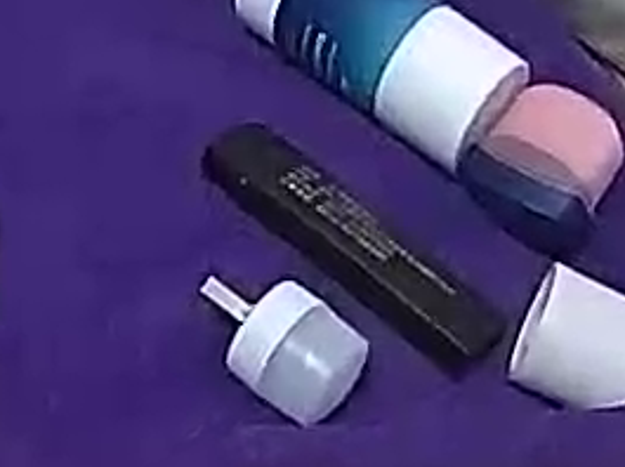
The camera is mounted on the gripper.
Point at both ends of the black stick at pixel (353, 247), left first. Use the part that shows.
(214, 137) and (488, 362)
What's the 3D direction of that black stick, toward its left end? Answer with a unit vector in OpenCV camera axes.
[-0.76, -0.59, 0.27]
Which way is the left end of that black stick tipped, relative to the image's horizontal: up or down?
up
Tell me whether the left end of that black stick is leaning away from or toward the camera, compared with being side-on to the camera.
away
